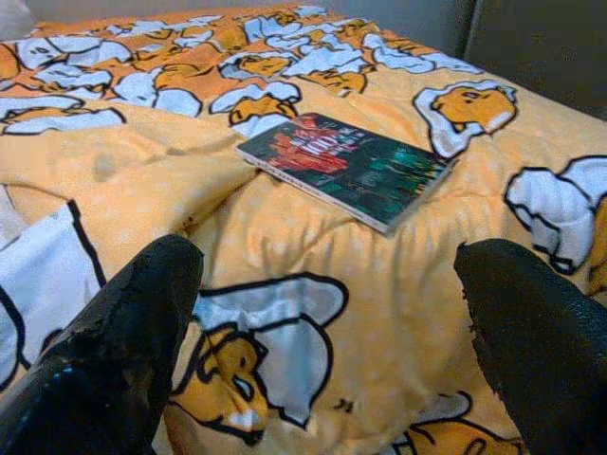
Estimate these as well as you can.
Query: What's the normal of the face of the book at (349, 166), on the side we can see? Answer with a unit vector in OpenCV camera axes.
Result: (0.03, -0.74, -0.67)
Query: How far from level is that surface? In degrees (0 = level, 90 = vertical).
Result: 5 deg.
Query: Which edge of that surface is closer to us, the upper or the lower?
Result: Lower.
